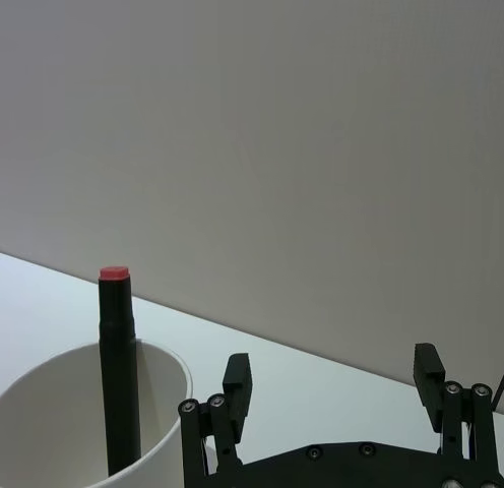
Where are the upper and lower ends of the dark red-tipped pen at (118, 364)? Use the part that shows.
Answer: (112, 266) and (125, 471)
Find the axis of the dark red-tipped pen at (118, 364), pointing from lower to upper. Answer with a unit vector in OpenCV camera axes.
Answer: x=0.00, y=-0.99, z=-0.15
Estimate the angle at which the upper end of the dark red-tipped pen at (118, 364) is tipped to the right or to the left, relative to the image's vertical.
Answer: left by 4°
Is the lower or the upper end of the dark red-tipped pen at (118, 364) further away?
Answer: lower
